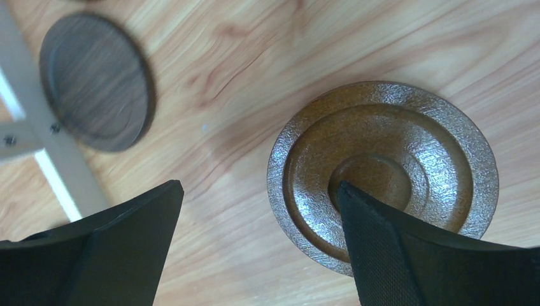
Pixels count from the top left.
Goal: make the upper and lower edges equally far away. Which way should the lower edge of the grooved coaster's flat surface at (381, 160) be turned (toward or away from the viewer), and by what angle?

turn it toward the viewer by 18 degrees

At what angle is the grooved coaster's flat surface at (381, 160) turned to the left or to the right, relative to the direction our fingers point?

to the left by 21 degrees

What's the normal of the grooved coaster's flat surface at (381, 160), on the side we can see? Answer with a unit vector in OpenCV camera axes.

(-0.30, 0.28, -0.91)

